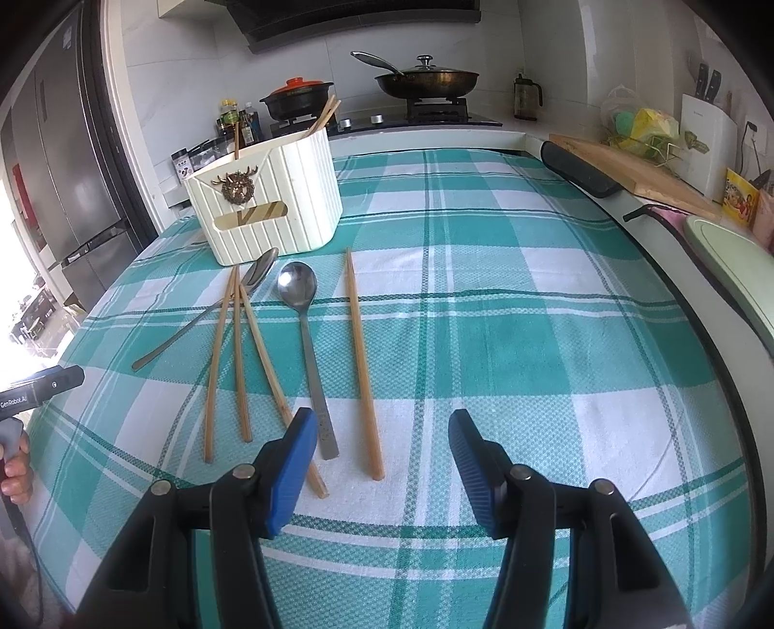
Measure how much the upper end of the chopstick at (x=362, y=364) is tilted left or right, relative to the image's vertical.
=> 8 degrees left
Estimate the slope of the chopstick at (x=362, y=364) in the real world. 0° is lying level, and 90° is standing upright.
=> 0 degrees
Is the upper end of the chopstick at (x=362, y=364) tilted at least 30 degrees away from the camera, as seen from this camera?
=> Yes
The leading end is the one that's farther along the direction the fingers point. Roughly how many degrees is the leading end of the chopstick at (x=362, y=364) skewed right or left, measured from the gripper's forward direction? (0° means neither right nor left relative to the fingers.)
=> 10 degrees left
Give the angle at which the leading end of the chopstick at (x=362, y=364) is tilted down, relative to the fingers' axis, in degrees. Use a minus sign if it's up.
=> -30
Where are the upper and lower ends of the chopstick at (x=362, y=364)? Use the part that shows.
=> (x=347, y=248) and (x=379, y=480)
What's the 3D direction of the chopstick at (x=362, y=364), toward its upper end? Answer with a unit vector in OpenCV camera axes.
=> x=-0.16, y=-0.66, z=0.74
